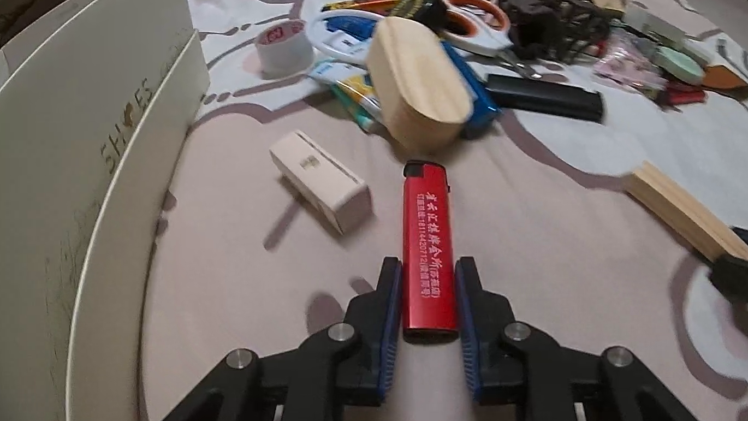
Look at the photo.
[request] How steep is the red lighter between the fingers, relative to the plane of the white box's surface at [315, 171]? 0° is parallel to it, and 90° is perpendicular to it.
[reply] 4 deg.
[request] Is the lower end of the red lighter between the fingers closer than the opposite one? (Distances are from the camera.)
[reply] Yes.
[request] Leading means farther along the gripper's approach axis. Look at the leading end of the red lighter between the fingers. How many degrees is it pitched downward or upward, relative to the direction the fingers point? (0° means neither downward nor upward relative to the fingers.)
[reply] Up by 33 deg.
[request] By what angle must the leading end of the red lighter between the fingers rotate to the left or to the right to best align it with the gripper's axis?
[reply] Turn it right by 1 deg.
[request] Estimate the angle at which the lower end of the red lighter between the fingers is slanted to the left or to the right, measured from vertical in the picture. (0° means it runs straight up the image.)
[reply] Right by 2 deg.
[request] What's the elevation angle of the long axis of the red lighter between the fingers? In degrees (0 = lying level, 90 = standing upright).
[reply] 1 deg.
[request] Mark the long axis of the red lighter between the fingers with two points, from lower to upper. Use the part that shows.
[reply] [430, 341] and [424, 160]
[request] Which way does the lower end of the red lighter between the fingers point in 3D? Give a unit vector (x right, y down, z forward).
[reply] (-0.07, 0.80, -0.59)
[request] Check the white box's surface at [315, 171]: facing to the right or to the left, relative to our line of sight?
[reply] Left.
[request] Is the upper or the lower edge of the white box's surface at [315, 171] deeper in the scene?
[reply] Upper.
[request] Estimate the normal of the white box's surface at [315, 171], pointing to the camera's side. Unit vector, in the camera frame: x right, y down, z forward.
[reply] (-0.18, -0.54, -0.82)
